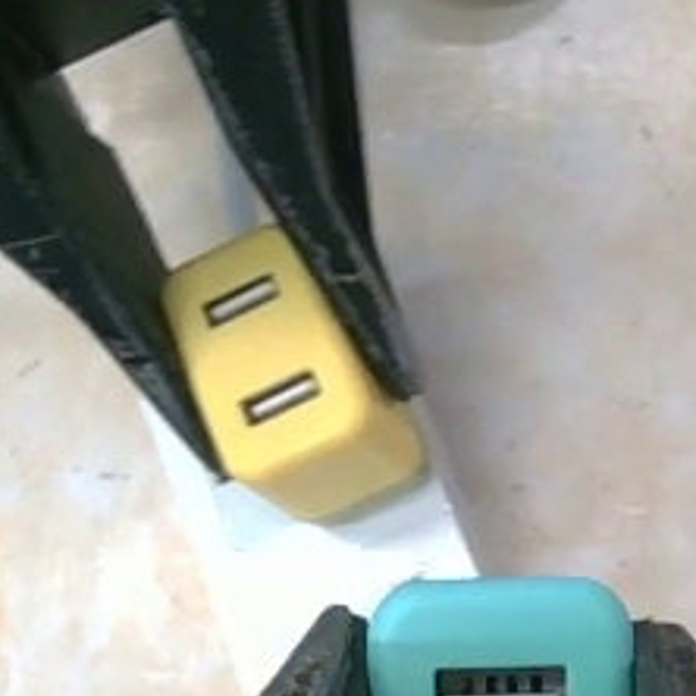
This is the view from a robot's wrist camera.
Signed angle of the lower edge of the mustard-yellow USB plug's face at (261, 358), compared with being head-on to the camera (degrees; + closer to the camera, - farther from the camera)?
19
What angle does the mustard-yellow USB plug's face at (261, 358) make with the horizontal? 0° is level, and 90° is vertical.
3°
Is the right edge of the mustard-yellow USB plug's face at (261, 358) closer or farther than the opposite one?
closer
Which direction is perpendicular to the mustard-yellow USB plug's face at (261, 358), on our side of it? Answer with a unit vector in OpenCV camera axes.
x=-0.27, y=-0.31, z=-0.91
